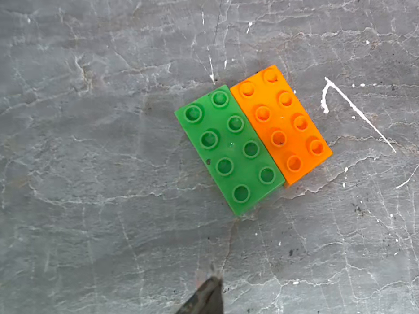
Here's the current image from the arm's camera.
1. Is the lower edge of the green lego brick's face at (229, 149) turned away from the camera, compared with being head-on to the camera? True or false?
False.
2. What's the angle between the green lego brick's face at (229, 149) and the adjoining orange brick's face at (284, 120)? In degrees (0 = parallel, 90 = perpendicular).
2 degrees.
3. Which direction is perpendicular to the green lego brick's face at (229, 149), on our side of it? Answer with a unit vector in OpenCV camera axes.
[-0.15, -0.21, -0.97]
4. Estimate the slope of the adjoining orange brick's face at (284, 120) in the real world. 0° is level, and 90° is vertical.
1 degree.
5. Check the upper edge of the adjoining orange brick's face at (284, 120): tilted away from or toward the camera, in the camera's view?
Away from the camera.
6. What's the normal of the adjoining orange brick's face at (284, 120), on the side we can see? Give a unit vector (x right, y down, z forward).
[-0.11, -0.21, -0.97]
